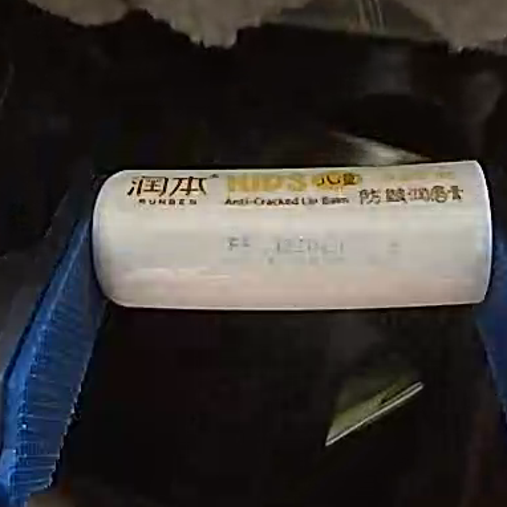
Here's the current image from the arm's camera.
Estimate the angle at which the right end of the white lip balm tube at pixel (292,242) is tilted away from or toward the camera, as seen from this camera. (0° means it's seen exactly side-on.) toward by 2 degrees
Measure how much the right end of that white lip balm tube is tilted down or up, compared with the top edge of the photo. 0 degrees
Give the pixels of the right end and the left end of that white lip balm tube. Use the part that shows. (492,236) and (93,237)
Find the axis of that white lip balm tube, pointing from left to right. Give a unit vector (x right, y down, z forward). [1.00, 0.01, -0.09]
